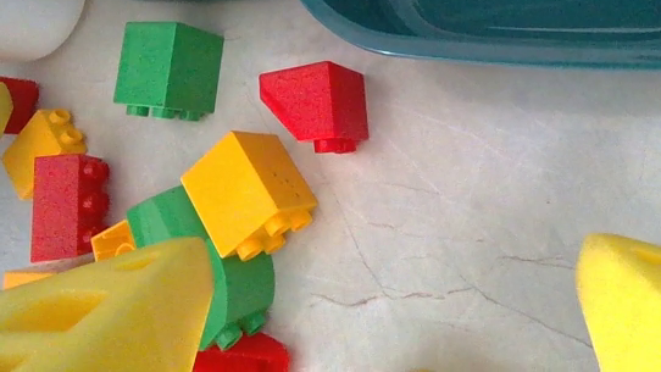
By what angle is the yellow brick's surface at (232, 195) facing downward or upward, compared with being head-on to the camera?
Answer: 2° down
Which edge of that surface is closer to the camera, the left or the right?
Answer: Right
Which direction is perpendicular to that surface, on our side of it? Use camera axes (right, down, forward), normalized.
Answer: (-0.46, 0.03, -0.89)
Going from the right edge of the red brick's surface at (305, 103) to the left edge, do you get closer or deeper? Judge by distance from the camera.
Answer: Deeper
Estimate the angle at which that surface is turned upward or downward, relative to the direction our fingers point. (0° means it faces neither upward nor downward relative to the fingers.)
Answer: 35° up
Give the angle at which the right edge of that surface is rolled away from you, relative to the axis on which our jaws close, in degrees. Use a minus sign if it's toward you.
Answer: -21
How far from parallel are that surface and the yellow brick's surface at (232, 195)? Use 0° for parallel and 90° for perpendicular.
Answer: 2°
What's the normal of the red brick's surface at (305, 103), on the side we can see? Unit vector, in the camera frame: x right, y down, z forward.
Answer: (-0.47, 0.06, -0.88)
